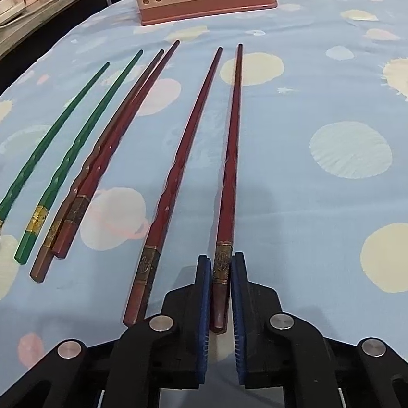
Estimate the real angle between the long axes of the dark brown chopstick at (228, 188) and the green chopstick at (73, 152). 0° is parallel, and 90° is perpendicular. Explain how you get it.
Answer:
Ends: upper (240, 44); lower (216, 332)
Axis, lower to upper (right, down, forward): (0.12, -0.82, 0.56)
Other ends: upper (142, 50); lower (19, 263)
Other axis, lower to upper: (0.18, -0.82, 0.54)
Result: 4 degrees
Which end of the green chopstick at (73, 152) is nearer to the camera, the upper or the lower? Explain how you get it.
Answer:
Ends: lower (19, 263); upper (142, 50)
Axis, upper to lower (right, down, forward): (-0.18, 0.82, -0.54)
Result: the lower end
